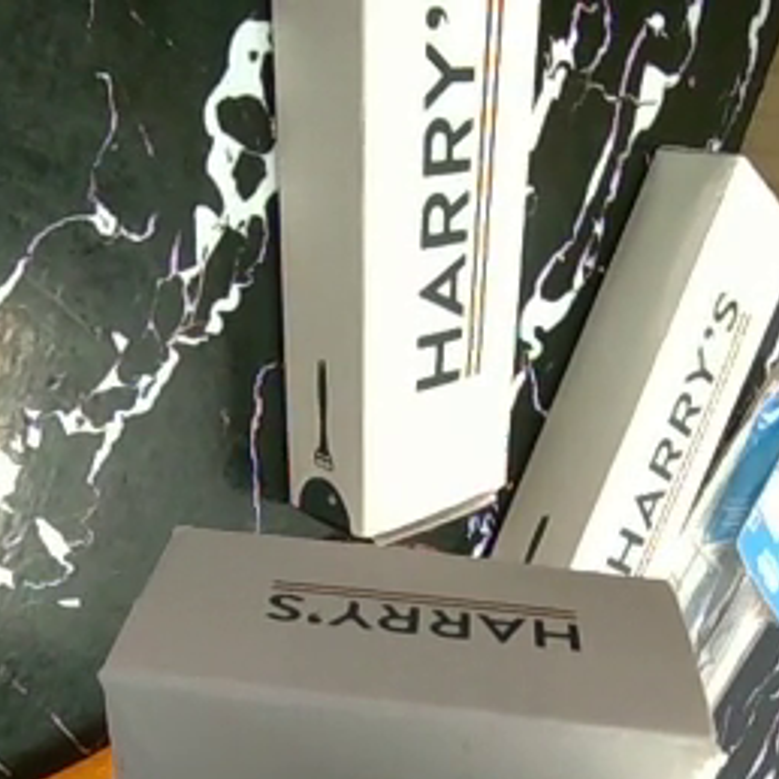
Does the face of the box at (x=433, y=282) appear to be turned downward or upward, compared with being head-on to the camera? downward
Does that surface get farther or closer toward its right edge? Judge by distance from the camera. farther
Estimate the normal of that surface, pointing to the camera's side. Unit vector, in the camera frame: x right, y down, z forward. (0.69, 0.22, -0.69)
